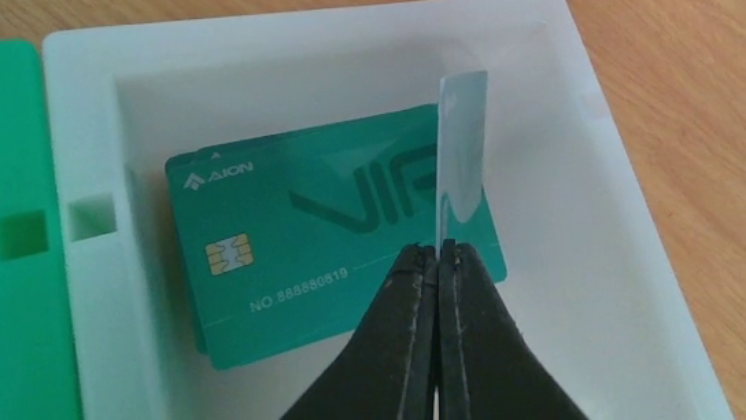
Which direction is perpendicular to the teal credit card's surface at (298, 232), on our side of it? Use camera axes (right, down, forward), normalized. [0.26, -0.13, -0.96]
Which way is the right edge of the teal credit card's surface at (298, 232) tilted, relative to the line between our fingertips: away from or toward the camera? Away.
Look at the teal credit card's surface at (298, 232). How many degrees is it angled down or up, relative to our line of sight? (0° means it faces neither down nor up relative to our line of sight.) 5 deg up.
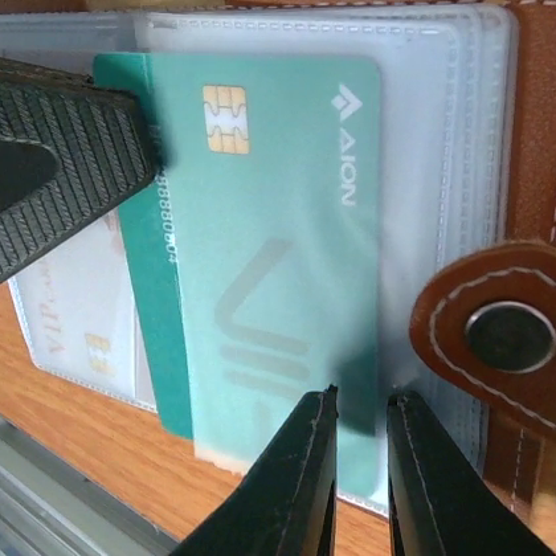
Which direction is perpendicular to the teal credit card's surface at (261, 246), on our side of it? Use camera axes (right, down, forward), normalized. [-0.53, 0.41, -0.75]
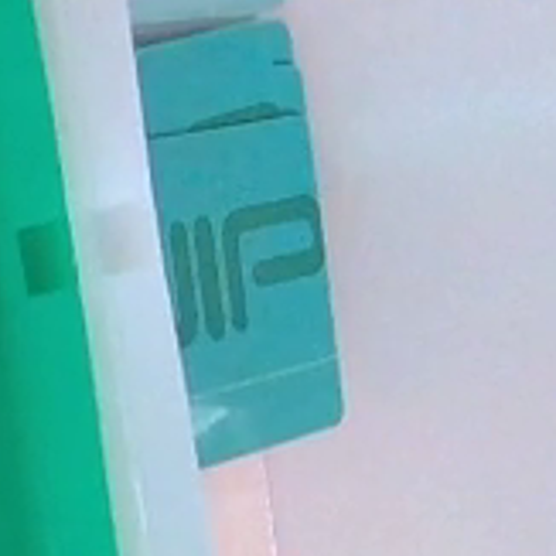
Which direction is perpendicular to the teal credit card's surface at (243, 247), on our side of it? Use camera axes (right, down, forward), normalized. [0.78, -0.05, -0.63]
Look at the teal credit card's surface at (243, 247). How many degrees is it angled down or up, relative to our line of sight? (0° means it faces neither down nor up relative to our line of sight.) 6 deg up.
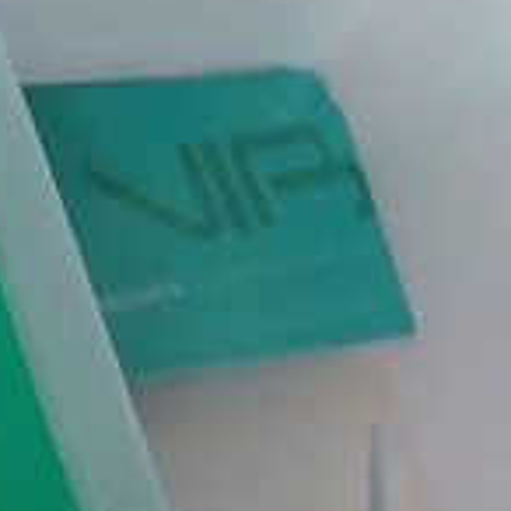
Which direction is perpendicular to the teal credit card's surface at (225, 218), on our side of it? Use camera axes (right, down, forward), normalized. [0.44, -0.42, -0.79]
